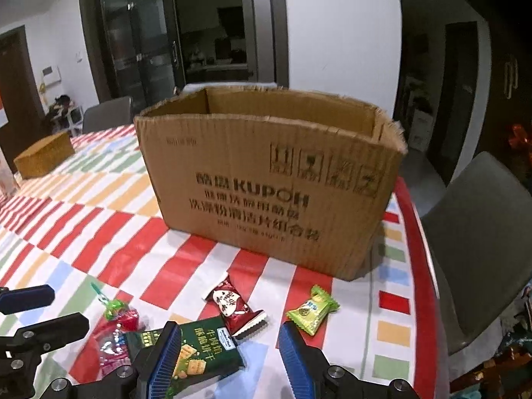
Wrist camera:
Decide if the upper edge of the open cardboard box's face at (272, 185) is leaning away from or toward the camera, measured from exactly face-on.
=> toward
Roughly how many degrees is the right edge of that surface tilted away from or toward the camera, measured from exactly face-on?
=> 21° toward
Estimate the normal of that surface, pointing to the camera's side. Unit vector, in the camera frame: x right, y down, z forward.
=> x=-0.33, y=0.58, z=-0.75
